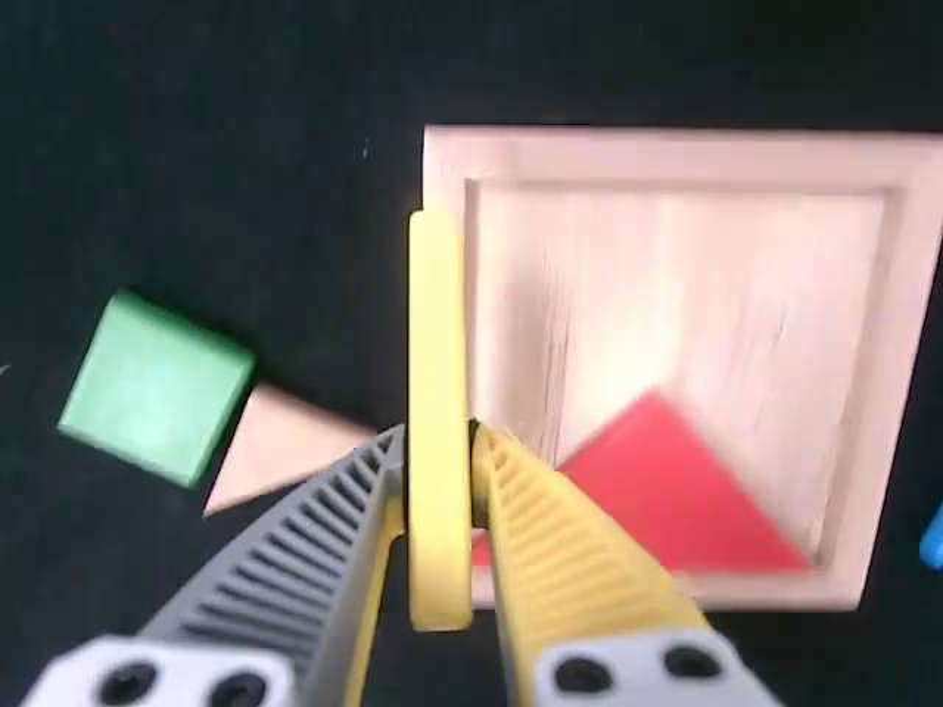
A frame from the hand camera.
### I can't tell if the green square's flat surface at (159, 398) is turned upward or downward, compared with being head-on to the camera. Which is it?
downward

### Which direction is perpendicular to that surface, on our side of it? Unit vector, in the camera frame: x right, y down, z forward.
x=0.06, y=0.29, z=-0.96

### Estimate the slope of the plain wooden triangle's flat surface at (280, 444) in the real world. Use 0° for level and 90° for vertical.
2 degrees

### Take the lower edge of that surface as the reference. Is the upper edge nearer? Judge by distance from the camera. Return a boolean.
true

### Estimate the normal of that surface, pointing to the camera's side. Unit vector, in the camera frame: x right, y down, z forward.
x=0.08, y=0.28, z=-0.96

